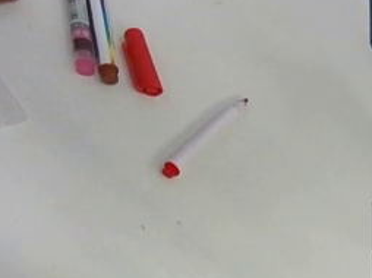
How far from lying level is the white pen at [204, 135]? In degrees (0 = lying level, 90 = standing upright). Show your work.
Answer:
Ends: left [162, 173]; right [246, 98]
Axis, right to left (right, down, forward): [-0.57, 0.52, -0.63]
Up: [0.35, -0.52, -0.78]
Result: 2 degrees
